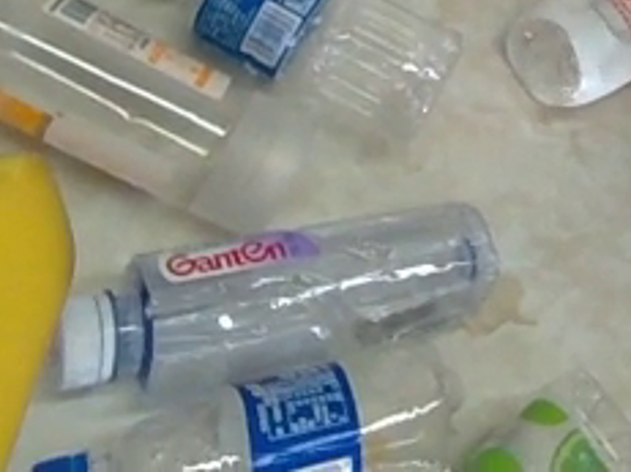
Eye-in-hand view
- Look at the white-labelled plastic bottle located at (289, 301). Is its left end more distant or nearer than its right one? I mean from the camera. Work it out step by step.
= Ends: left (54, 355); right (498, 252)
Axis, right to left (right, down, forward): (-0.92, 0.14, -0.37)
Result: nearer
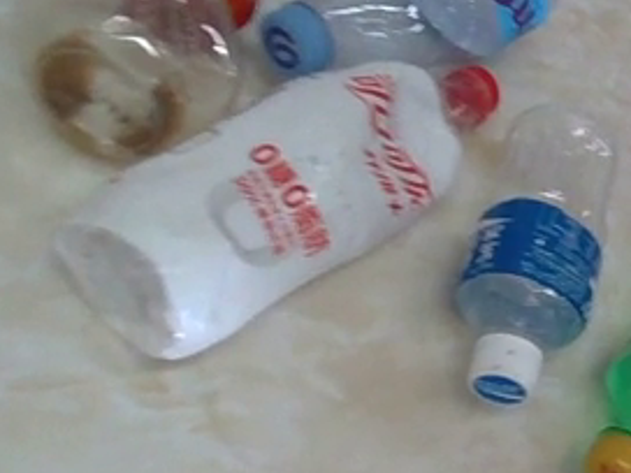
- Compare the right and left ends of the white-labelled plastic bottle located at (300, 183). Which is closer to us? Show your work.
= Ends: right (489, 72); left (92, 307)
Axis, left to right (right, down, forward): (0.62, -0.44, 0.65)
Result: left
